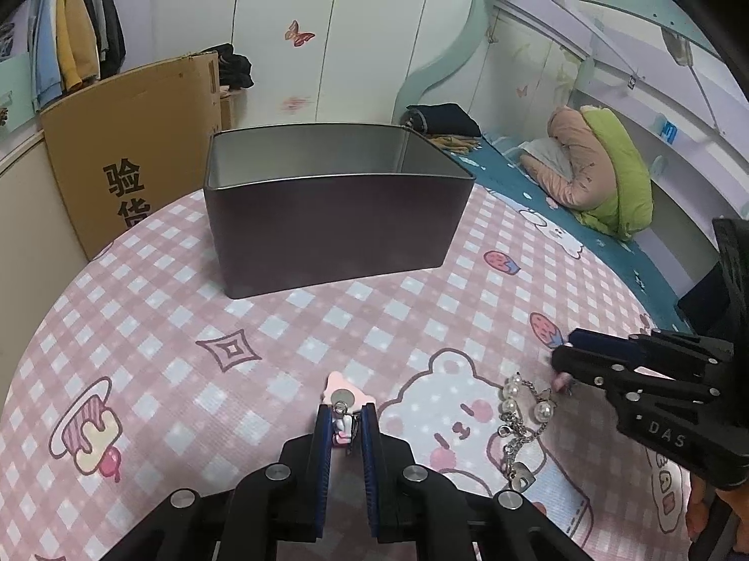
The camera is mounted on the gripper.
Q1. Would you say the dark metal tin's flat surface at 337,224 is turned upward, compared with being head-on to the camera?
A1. No

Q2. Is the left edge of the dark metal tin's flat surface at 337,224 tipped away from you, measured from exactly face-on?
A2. No

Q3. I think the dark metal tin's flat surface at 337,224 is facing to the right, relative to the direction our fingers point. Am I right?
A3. Yes

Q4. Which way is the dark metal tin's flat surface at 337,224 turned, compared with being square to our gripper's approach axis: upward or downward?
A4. Down

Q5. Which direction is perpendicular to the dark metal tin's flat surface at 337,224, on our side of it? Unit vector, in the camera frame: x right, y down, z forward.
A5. x=0.36, y=0.69, z=-0.63

